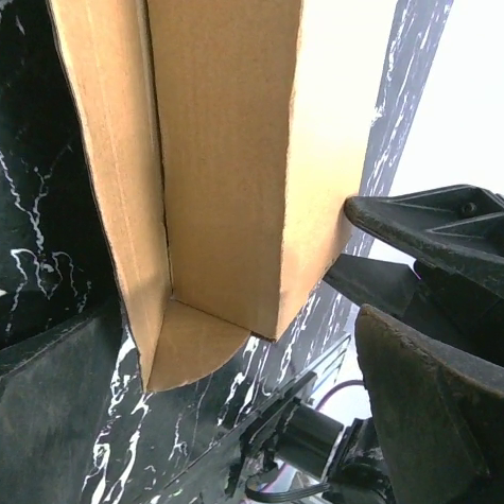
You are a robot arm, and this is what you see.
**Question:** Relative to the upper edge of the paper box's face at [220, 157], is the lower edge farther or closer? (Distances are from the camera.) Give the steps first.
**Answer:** Normal (right, down, forward): [-0.42, 0.53, -0.74]
Result: farther

